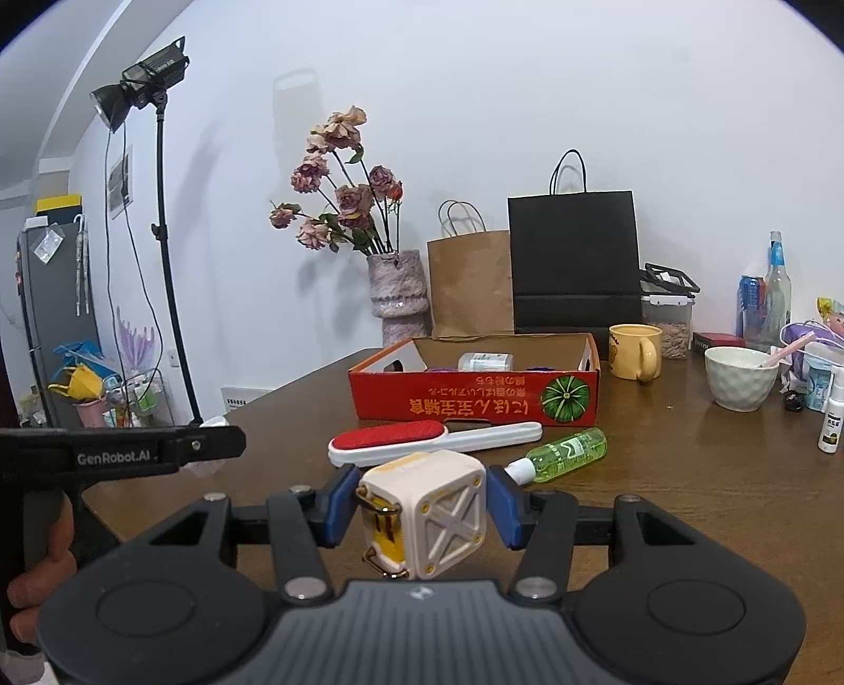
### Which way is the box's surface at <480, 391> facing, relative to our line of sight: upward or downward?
Downward.

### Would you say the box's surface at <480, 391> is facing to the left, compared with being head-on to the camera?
Yes.

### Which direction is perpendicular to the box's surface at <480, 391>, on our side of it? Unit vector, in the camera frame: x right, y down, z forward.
(-0.35, 0.27, -0.90)

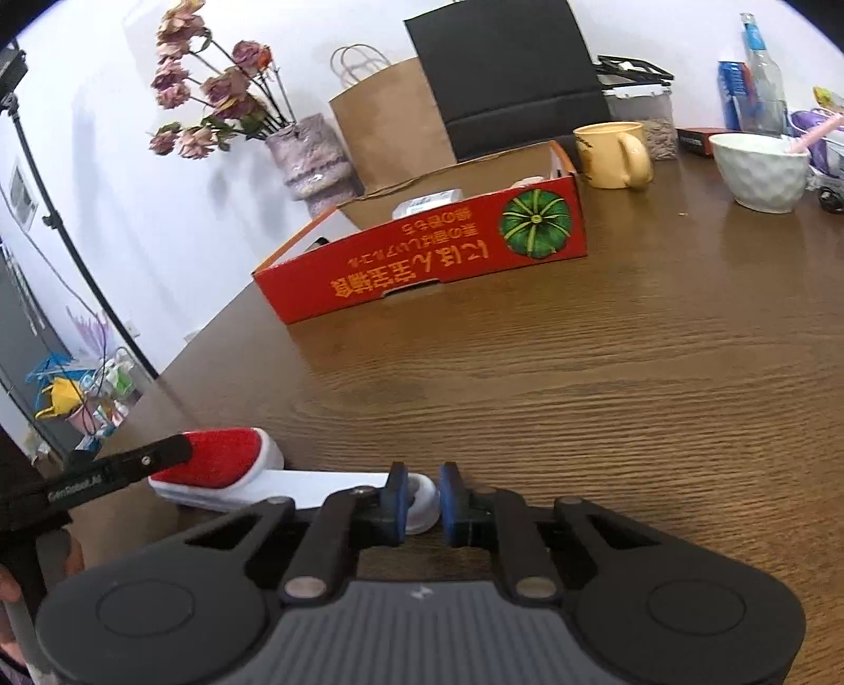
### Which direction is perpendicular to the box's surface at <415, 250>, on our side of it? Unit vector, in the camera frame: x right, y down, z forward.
(-0.20, 0.63, -0.75)

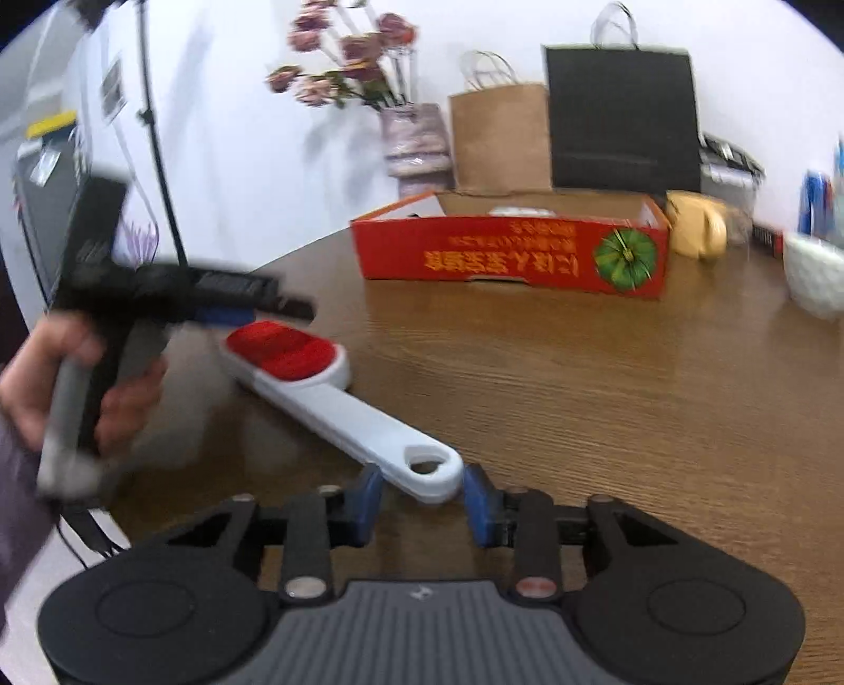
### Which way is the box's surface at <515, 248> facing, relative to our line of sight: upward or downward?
Downward.

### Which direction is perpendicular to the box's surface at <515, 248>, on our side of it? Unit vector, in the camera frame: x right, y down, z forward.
(-0.41, 0.52, -0.75)

